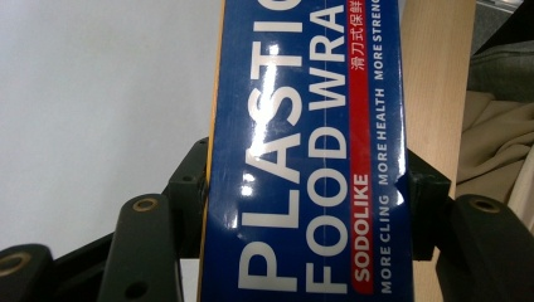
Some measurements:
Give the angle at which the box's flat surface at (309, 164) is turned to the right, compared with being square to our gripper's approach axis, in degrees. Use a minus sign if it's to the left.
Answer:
-3
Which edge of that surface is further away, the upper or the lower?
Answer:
The upper edge
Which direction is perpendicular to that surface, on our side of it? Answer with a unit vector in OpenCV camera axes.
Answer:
(-0.05, -0.20, -0.98)
